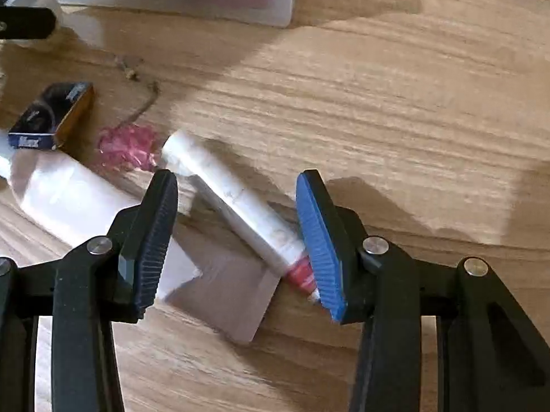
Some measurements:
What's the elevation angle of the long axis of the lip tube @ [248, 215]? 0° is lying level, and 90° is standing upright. 3 deg
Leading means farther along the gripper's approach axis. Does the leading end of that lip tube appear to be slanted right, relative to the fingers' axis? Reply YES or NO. NO
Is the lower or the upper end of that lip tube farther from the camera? upper
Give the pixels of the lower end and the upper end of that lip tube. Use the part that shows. [326, 292] and [173, 133]
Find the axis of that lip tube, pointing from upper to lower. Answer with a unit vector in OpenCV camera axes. [0.69, 0.69, -0.19]
